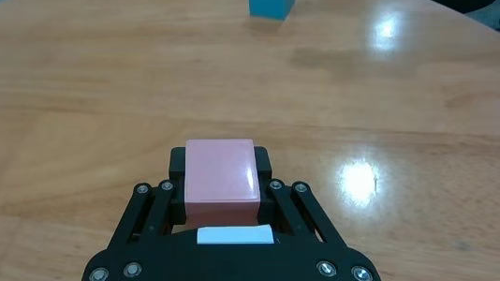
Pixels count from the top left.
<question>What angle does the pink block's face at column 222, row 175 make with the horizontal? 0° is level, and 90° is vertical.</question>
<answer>11°</answer>
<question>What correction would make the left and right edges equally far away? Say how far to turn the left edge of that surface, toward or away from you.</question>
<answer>Turn it away from me by 1°</answer>
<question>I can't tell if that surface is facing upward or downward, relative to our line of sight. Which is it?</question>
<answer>Up</answer>
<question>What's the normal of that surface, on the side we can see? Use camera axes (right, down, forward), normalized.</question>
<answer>(0.06, -0.71, -0.70)</answer>
